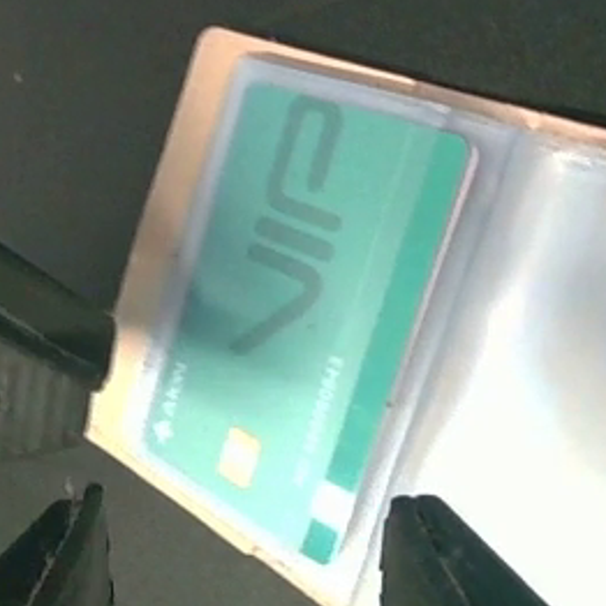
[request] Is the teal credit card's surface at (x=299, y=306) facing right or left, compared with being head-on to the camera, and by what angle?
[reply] 36° left
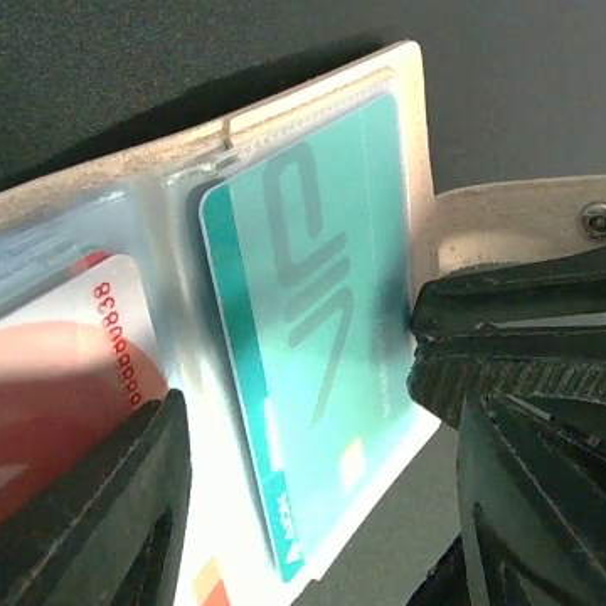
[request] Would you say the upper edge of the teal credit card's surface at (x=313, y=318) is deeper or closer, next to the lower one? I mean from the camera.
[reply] closer
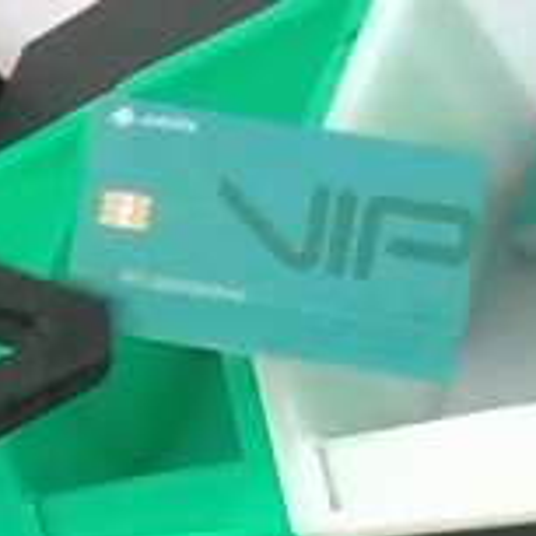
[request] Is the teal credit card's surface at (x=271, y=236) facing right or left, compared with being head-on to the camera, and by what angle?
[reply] 16° right
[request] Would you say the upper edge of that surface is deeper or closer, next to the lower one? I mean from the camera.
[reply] deeper
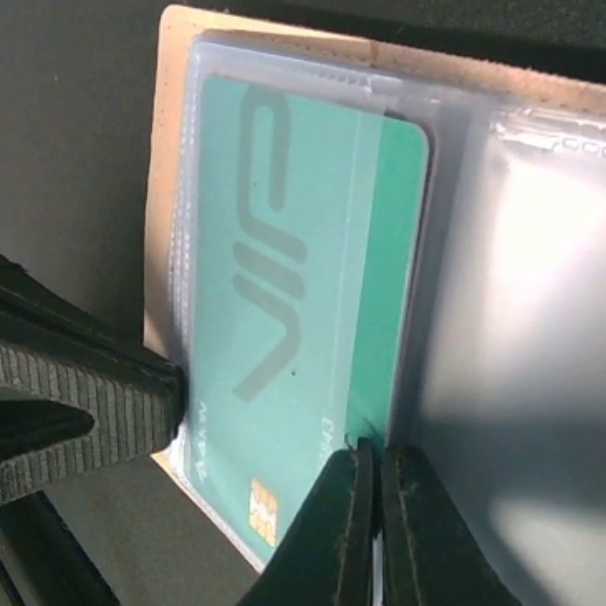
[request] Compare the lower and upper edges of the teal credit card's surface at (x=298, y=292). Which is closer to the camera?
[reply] upper
